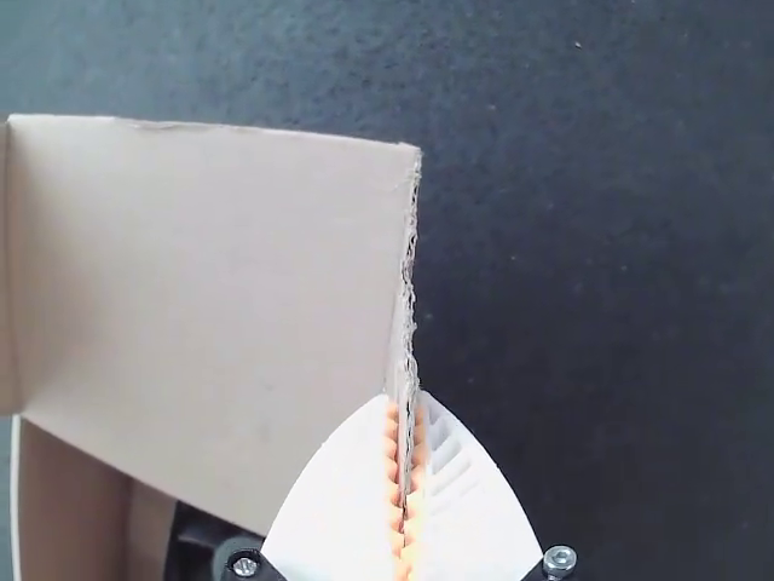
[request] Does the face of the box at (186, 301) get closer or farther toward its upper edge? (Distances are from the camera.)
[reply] closer
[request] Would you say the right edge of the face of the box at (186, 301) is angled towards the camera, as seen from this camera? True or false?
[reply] true
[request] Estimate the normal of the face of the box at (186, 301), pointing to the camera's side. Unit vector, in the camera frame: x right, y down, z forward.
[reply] (-0.34, 0.23, -0.91)
